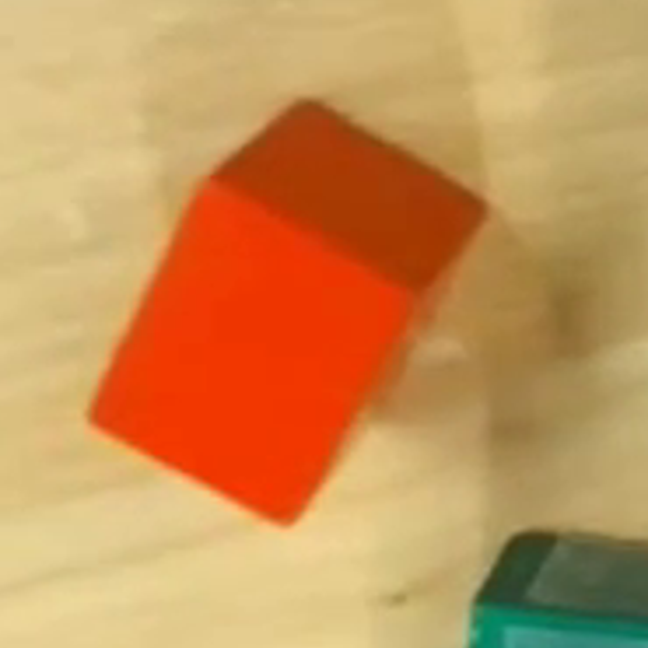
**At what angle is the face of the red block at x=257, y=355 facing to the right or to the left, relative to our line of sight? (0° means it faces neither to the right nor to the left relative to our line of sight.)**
Left by 21 deg

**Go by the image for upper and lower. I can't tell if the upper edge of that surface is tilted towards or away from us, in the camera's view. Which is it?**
Towards

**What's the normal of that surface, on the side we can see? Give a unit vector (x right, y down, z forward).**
x=-0.32, y=0.34, z=-0.88

